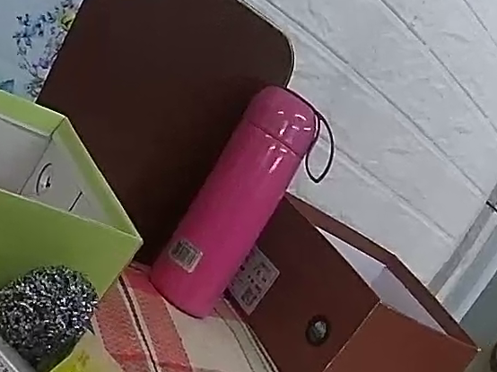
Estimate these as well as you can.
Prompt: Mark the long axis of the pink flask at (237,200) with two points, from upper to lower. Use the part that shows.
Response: (294,92) and (173,305)

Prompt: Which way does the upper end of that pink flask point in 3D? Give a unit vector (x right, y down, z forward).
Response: x=0.52, y=-0.86, z=0.03

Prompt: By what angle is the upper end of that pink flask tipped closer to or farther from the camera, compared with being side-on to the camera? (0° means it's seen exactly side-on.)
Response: 0 degrees.

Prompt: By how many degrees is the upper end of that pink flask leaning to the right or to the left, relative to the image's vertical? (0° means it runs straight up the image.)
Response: To the right by 30 degrees.

